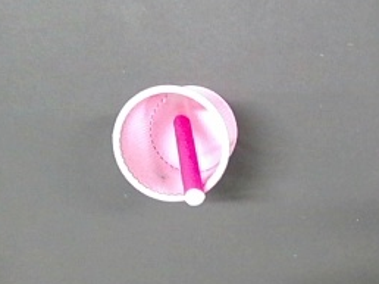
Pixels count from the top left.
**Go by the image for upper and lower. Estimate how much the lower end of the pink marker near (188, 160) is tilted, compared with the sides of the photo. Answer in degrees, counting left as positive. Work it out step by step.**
Ends: lower (196, 205); upper (180, 115)
Result: -10

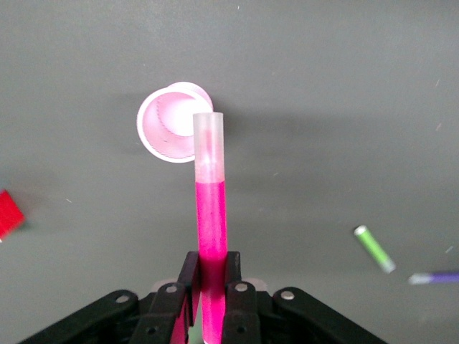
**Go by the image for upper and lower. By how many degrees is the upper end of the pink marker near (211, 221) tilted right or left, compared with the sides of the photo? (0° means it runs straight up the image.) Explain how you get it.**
Ends: upper (207, 112); lower (215, 343)
Result: 2° left

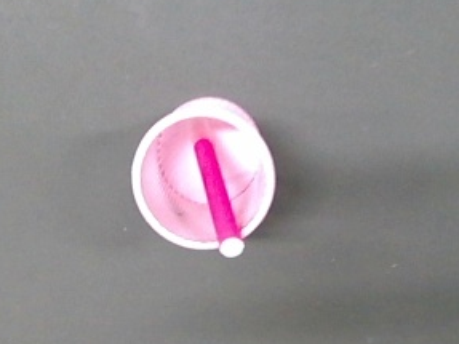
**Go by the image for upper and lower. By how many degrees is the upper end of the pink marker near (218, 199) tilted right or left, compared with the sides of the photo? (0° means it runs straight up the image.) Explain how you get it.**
Ends: upper (201, 139); lower (234, 257)
Result: 16° left

